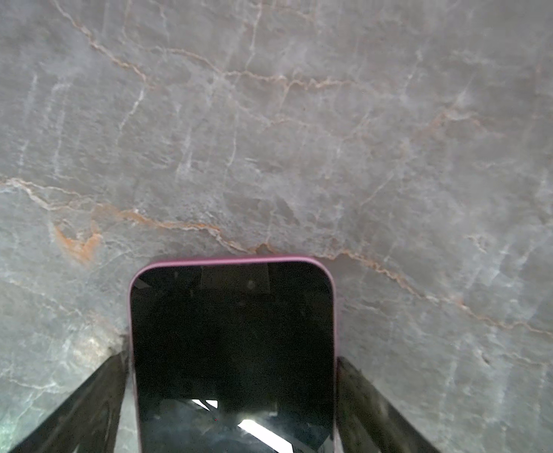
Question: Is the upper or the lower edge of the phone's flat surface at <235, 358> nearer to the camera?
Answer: upper

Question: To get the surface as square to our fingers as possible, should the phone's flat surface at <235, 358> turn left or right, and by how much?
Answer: turn it 2° right

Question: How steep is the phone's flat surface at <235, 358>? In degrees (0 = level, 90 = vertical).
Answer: 1°

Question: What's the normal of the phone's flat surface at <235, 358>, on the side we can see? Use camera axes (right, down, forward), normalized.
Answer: (0.18, 0.08, -0.98)

